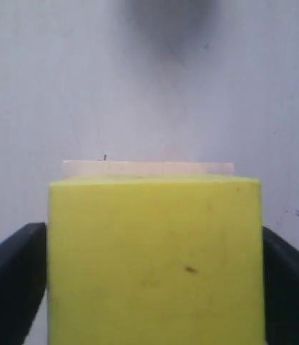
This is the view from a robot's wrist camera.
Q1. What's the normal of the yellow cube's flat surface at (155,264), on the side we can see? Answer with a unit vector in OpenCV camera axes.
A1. [0.07, 0.02, -1.00]

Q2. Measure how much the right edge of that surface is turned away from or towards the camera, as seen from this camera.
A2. away by 5°

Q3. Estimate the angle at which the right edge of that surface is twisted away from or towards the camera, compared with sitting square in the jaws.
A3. away by 3°

